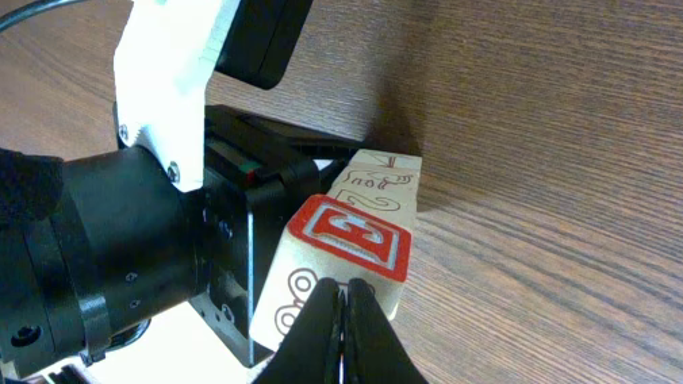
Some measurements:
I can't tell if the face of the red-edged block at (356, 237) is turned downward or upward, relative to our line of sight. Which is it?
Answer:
Up.
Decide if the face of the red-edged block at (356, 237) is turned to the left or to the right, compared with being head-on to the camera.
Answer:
Right.
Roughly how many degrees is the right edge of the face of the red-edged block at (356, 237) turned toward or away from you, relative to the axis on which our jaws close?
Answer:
Away by 17 degrees.
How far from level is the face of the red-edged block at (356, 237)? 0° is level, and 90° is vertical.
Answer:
89 degrees.
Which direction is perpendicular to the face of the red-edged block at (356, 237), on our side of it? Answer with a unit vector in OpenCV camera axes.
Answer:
[0.30, -0.83, -0.48]
